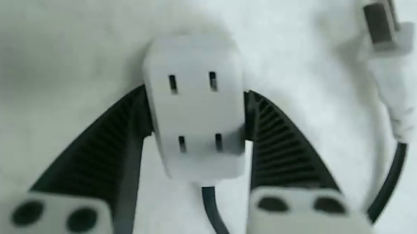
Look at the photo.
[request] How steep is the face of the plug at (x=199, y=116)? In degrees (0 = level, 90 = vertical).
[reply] 3 degrees
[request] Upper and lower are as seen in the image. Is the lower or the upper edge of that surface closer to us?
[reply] upper
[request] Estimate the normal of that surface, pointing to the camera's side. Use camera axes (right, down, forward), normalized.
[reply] x=0.00, y=0.59, z=-0.81
